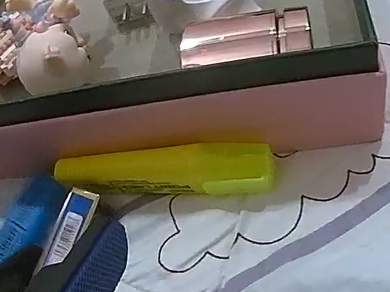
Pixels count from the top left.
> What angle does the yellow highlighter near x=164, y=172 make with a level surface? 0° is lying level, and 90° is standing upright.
0°
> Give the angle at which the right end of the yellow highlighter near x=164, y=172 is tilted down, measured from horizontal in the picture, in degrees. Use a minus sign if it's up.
-3
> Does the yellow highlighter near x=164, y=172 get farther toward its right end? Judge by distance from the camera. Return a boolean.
false
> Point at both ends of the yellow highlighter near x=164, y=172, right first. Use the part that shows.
x=274, y=165 and x=54, y=175
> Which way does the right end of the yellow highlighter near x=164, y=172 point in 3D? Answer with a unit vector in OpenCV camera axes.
x=0.94, y=-0.07, z=-0.34
